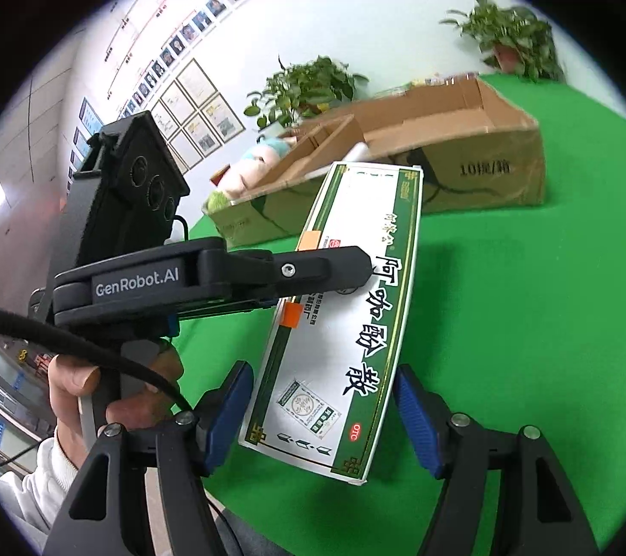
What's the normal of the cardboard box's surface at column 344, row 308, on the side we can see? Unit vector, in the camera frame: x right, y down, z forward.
(-0.22, -0.43, -0.87)
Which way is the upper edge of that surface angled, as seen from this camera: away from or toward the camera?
away
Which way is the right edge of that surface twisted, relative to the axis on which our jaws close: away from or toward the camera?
toward
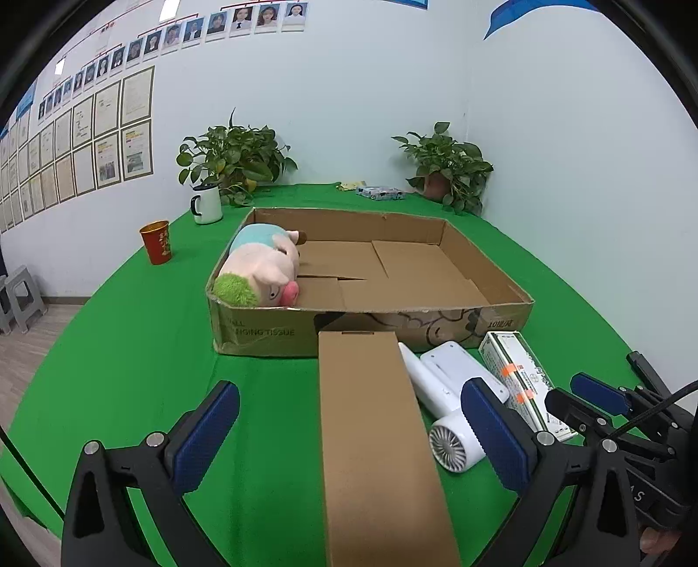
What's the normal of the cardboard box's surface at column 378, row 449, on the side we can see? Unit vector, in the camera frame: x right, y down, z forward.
(0.07, -0.87, -0.49)
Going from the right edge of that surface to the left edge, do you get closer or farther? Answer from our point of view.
closer
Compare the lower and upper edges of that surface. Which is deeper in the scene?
upper
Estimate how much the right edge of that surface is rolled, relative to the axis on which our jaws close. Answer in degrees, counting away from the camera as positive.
3
